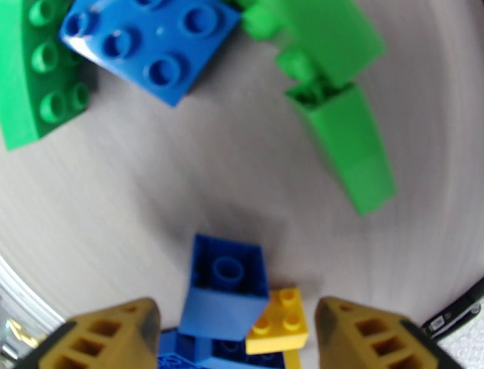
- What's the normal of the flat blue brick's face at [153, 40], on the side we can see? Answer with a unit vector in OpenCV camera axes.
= [0.08, 0.49, -0.87]
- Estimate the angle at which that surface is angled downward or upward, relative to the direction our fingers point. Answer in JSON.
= {"direction": "down", "degrees": 3}
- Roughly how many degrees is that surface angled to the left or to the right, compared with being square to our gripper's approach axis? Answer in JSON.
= {"direction": "right", "degrees": 4}
